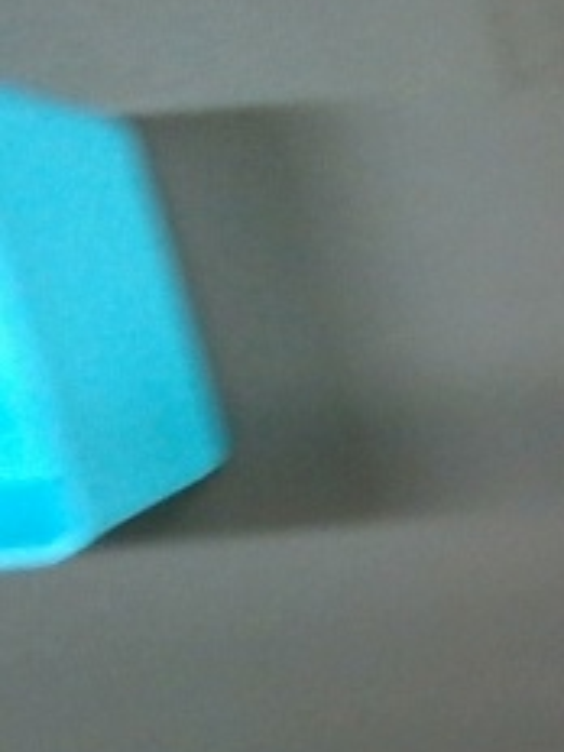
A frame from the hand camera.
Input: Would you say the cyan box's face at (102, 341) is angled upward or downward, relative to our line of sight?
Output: up
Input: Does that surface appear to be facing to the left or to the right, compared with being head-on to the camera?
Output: right
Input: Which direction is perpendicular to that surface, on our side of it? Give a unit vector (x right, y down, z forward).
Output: (0.90, -0.14, -0.42)
